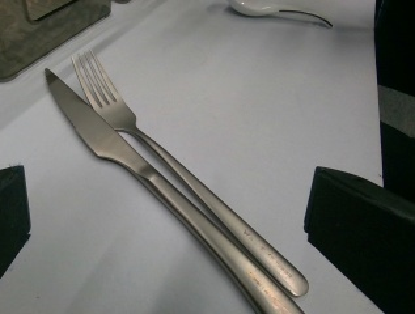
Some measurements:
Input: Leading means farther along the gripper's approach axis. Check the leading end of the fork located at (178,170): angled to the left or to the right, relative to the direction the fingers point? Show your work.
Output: Ends: left (66,64); right (305,292)
Axis, right to left (right, down, forward): (-0.72, -0.64, 0.28)
Fingers: (-0.22, -0.30, 0.93)
Result: Left
